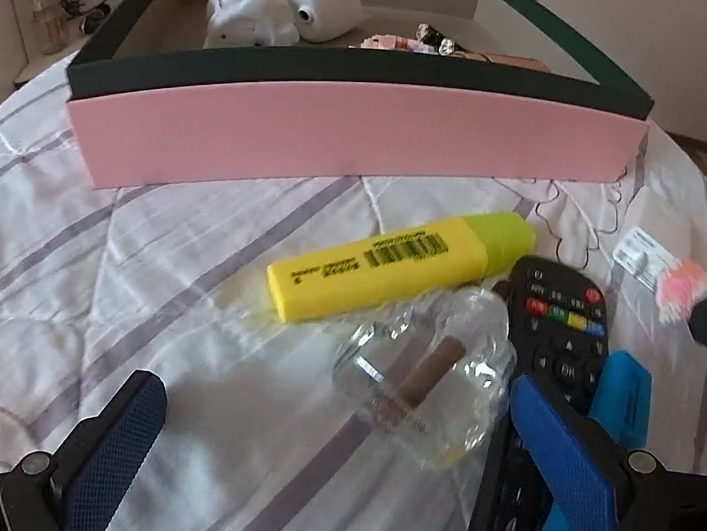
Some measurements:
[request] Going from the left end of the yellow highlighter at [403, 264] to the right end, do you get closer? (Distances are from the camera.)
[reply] no
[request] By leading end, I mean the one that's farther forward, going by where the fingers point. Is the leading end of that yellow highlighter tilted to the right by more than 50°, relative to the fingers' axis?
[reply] yes
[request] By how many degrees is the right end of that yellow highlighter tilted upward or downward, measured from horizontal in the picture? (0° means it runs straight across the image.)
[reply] 15° up
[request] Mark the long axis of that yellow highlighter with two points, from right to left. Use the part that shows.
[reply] [534, 229] and [271, 298]
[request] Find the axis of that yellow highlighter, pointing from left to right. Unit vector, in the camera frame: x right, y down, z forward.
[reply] [0.94, -0.23, 0.26]
